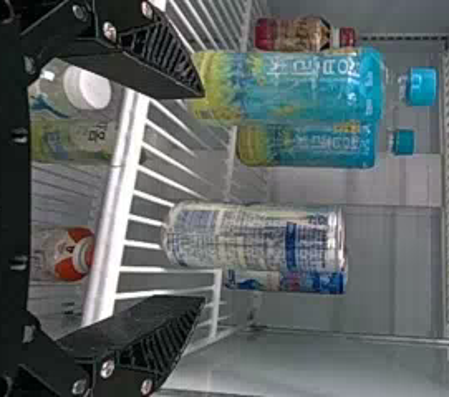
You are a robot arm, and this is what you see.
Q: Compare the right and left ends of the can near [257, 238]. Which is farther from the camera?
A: left
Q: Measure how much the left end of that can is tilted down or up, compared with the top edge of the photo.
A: 3 degrees up
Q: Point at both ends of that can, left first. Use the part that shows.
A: [161, 233] and [346, 243]
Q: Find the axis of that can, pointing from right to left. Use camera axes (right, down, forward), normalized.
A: (-0.93, -0.04, 0.36)
